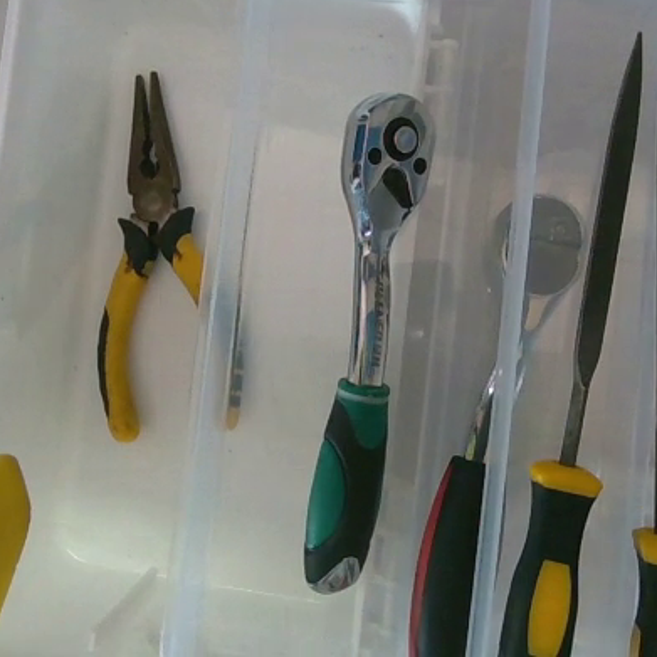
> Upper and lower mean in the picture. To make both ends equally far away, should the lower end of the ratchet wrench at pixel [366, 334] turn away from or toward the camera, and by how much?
Turn it toward the camera by 3 deg
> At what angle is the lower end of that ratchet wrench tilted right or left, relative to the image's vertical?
Left by 6 deg
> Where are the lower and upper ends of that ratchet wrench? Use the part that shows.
[338, 596] and [392, 93]
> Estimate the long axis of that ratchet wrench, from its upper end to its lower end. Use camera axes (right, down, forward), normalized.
[-0.11, 0.99, 0.05]
